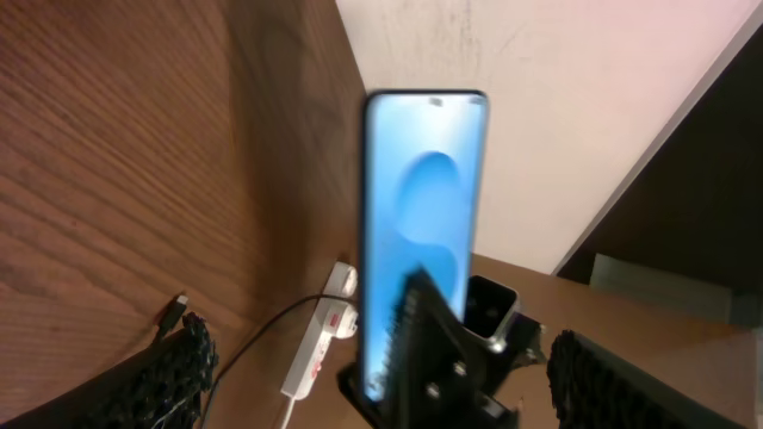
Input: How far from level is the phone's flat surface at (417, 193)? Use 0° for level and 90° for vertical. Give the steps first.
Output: Normal (right, down, forward): x=0.62, y=0.27, z=-0.74
Up: x=0.91, y=0.28, z=-0.31
Result: 30 degrees.
